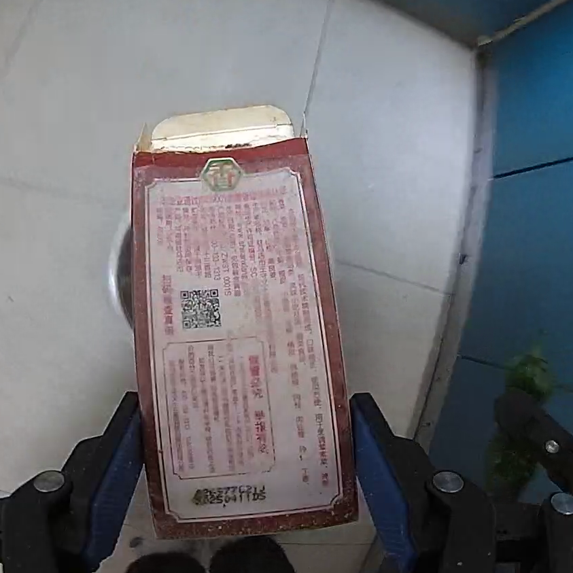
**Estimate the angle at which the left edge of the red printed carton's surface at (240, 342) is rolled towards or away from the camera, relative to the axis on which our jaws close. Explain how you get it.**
Normal (right, down, forward): [0.09, -0.25, -0.97]
Line between the fingertips: [0.99, 0.01, 0.12]
Result: away by 2 degrees

